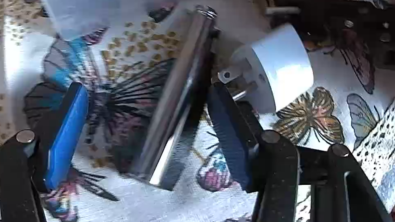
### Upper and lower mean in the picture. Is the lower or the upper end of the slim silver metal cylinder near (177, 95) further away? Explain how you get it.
Ends: upper (207, 6); lower (143, 181)
Axis, lower to upper (right, down, forward): (0.28, -0.90, 0.34)
Result: the upper end

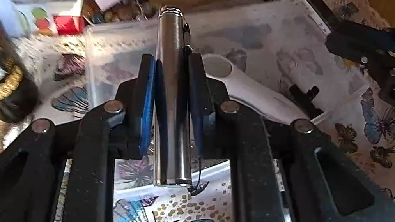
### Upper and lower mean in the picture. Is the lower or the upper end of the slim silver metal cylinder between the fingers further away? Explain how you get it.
Ends: upper (170, 6); lower (174, 186)
Axis, lower to upper (right, down, forward): (-0.08, -0.90, 0.43)
Result: the upper end

